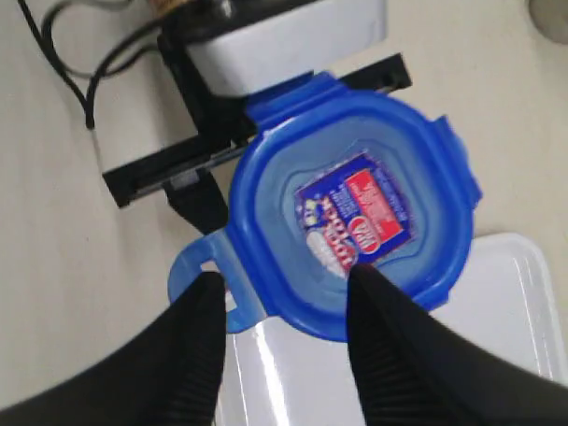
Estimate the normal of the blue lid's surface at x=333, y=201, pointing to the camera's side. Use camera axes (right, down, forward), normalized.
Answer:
x=0.15, y=-0.04, z=-0.99
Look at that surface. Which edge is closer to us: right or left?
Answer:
left
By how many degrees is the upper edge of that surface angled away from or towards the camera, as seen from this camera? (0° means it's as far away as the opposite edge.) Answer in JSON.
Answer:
{"direction": "away", "degrees": 4}
